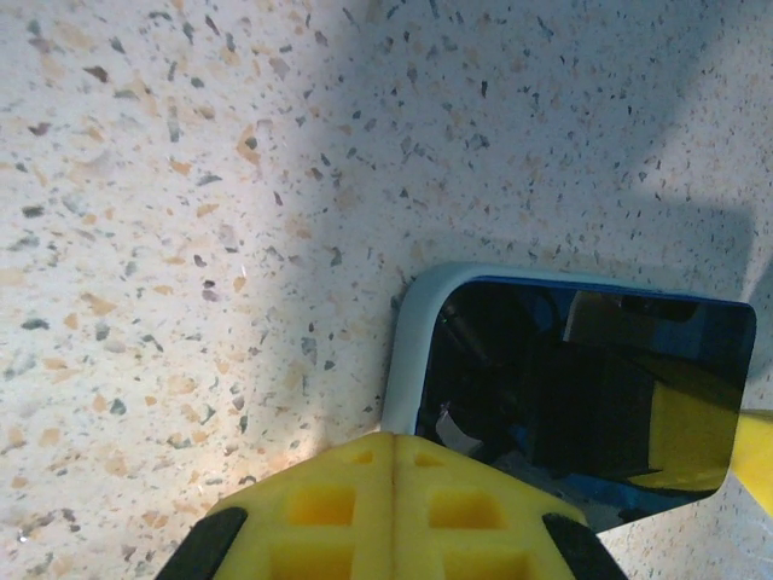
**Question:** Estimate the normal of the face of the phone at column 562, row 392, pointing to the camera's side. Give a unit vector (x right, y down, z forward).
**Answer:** [0.48, 0.13, -0.87]

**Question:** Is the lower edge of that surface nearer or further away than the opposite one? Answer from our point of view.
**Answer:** Further away

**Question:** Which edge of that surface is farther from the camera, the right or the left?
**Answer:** Right

